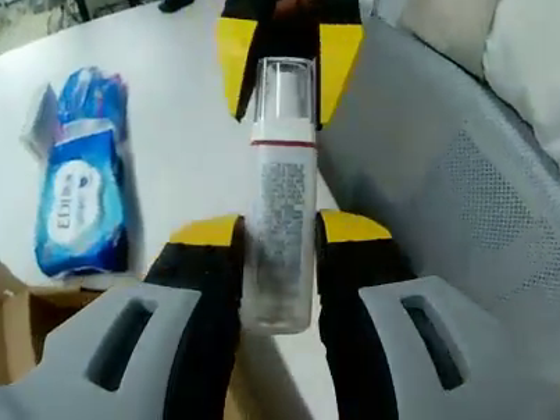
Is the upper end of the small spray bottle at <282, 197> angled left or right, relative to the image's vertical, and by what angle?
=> Right by 3 degrees
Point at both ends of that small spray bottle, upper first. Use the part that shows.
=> <288, 58> and <275, 333>
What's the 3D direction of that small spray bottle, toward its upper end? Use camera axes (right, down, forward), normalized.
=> x=0.05, y=-1.00, z=0.06
